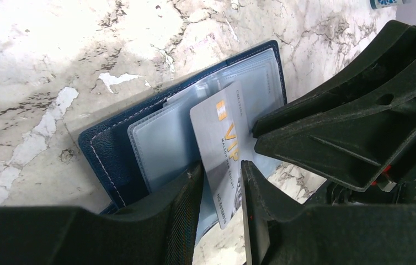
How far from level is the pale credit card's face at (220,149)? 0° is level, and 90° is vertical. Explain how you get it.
Normal (right, down, forward): [0.72, 0.12, -0.68]
Up: [0.66, 0.14, -0.74]
Result: 5°
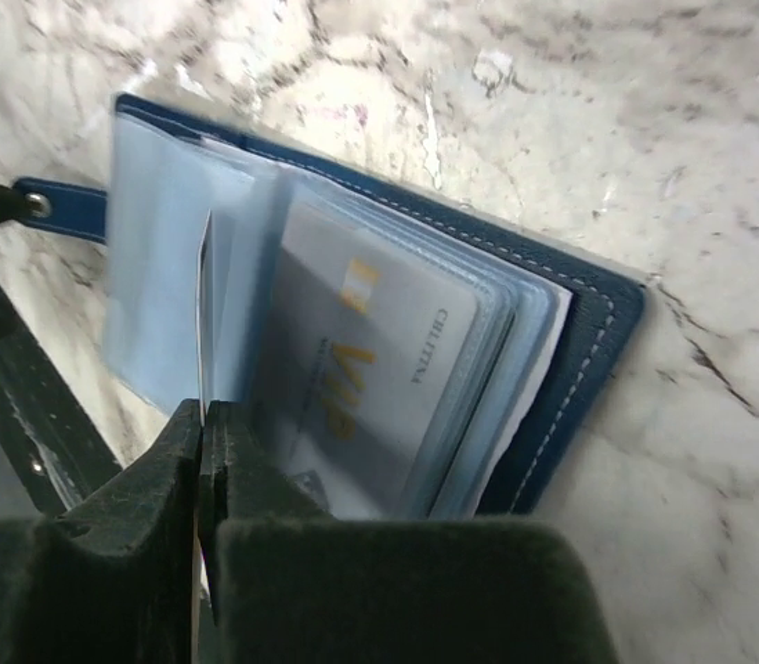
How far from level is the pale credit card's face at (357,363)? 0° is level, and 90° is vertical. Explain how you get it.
Normal (right, down, forward): [-0.62, 0.19, -0.76]
Up: [-0.60, 0.21, -0.78]
Result: 2°
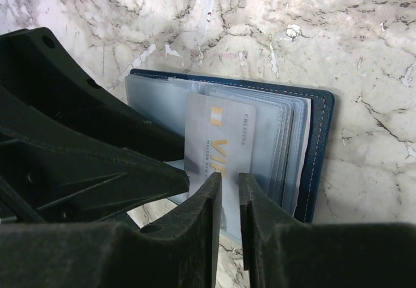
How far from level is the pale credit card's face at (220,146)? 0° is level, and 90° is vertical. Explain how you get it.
Normal (right, down, forward): [-0.62, 0.18, -0.76]
Up: [-0.69, 0.16, -0.71]
Result: 5°
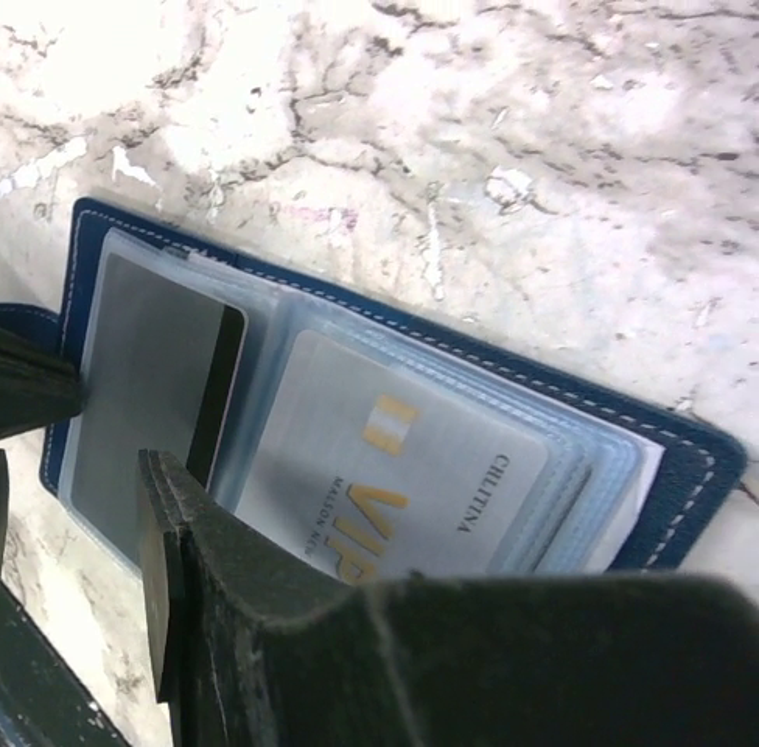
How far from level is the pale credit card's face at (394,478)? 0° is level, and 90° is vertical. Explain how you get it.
Normal (right, down, forward): [-0.35, 0.14, -0.93]
Up: [-0.38, 0.18, -0.91]
Result: 3°
